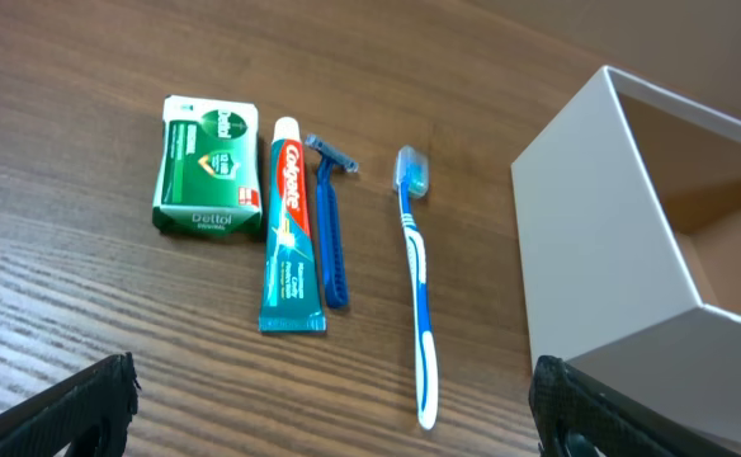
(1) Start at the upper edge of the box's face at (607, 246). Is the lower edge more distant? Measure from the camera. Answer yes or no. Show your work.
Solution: Normal (right, down, forward): (-0.94, -0.29, -0.18)
Result: no
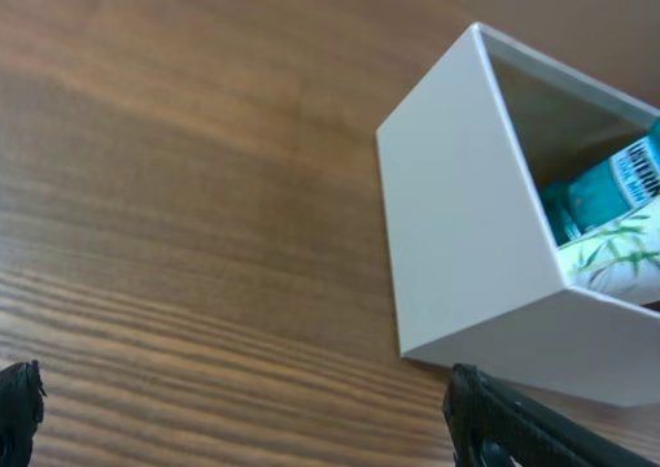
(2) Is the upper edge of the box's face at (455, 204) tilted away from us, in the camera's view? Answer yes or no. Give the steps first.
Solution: Normal (right, down, forward): (-0.88, -0.27, -0.40)
Result: yes
